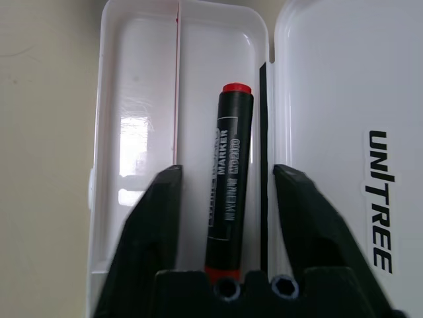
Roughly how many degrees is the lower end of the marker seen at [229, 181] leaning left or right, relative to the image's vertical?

5° left

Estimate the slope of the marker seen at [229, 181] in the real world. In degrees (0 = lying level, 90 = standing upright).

0°

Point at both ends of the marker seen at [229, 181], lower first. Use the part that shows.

[220, 284] and [237, 83]

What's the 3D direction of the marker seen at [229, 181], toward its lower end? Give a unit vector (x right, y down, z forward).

x=-0.09, y=0.99, z=-0.11

